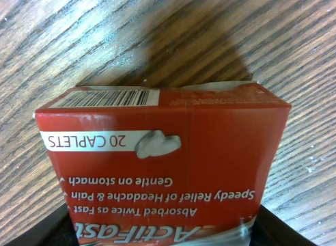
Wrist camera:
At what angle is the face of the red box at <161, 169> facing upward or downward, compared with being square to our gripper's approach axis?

Up by 6°.

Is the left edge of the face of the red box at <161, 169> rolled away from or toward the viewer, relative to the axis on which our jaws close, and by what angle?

Away by 2°.

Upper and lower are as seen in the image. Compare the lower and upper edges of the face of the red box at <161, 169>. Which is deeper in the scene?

Lower.

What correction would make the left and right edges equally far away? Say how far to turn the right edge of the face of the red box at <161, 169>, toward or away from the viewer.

Turn it away from the viewer by 2°.

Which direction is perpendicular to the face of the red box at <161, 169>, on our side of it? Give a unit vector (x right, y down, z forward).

x=-0.01, y=0.33, z=-0.95

